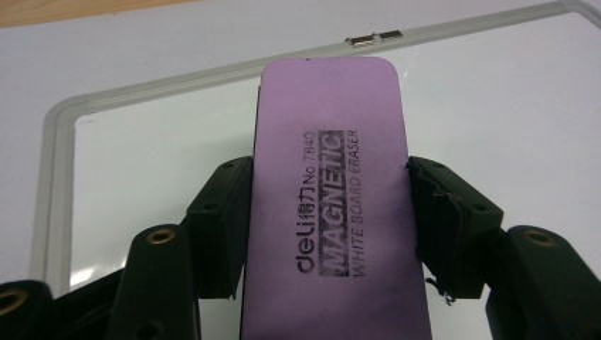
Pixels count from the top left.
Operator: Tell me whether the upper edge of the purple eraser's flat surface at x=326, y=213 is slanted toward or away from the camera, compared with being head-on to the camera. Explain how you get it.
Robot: Normal (right, down, forward): x=-0.03, y=-0.37, z=-0.93
Result: away
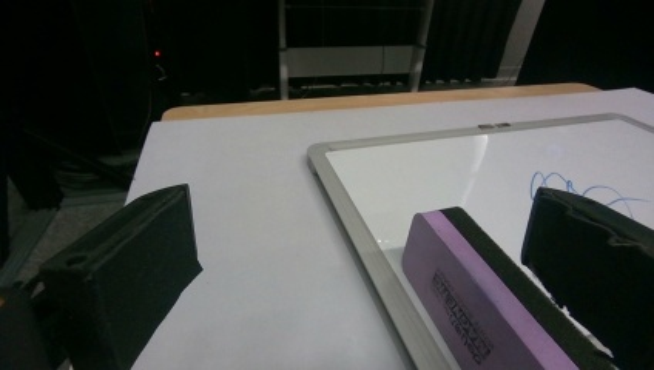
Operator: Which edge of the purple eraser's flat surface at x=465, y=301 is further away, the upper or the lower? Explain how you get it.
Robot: Normal (right, down, forward): x=-0.96, y=0.09, z=-0.27
Result: lower
